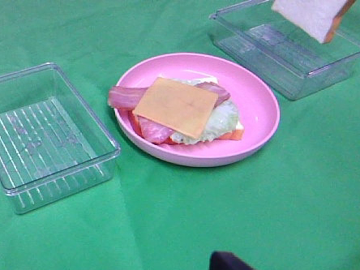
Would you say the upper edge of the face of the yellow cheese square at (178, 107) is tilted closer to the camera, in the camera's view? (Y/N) N
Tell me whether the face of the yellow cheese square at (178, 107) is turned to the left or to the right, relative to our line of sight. right
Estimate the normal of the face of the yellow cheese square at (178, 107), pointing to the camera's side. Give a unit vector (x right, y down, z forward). [0.12, -0.59, -0.80]
